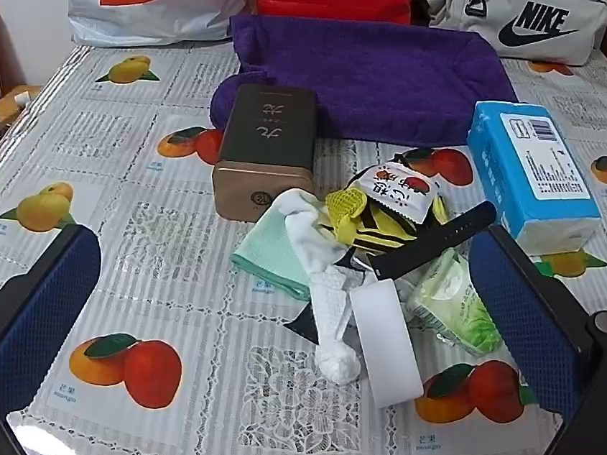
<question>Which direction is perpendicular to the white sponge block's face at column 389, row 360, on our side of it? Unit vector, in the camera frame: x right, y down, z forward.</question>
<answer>[0.01, -0.15, -0.99]</answer>
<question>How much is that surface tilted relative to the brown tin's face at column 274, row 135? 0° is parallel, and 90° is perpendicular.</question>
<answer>28 degrees</answer>
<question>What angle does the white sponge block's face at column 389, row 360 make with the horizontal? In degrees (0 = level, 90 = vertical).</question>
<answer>29 degrees</answer>
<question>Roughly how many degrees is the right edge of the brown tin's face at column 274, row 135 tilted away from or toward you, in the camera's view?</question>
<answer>2 degrees away from me</answer>
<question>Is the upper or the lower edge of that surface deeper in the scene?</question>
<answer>the upper edge</answer>
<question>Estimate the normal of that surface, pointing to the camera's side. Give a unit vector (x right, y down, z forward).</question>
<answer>[0.06, -0.59, -0.80]</answer>
